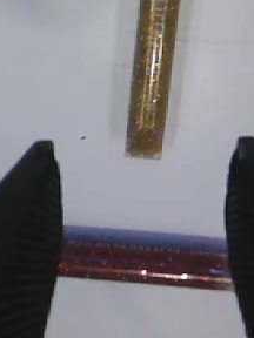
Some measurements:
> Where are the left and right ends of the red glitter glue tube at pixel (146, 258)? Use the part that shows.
(61, 251) and (232, 266)
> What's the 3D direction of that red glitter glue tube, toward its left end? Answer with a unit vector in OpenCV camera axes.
[-0.99, -0.08, 0.08]
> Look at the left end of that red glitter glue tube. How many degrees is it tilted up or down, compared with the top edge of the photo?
up by 5 degrees
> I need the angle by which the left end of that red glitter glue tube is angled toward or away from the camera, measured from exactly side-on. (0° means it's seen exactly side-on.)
away from the camera by 2 degrees
